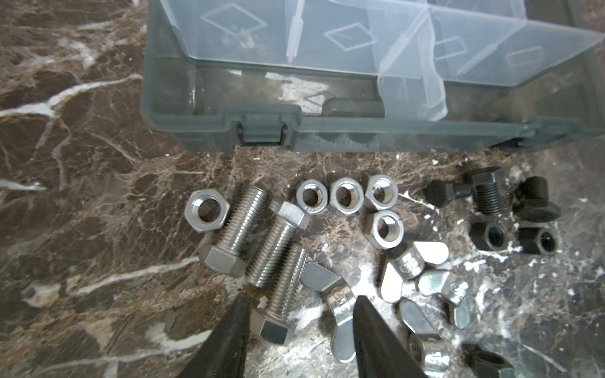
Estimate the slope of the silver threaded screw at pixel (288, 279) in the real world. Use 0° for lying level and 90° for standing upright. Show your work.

Ends: upper (300, 245); lower (274, 317)
Axis, lower to upper (right, down, forward): (0.37, -0.84, 0.41)
Up: (0.19, -0.17, -0.97)
Result: 10°

